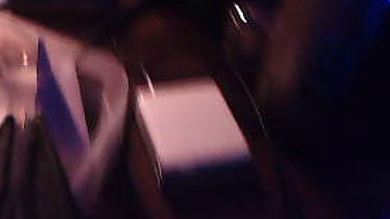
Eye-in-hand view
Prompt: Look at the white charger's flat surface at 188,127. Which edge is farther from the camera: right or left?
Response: Right

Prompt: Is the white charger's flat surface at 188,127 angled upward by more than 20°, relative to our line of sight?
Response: Yep

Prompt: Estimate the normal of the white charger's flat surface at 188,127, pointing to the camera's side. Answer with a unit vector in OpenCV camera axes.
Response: [0.19, -0.66, -0.73]

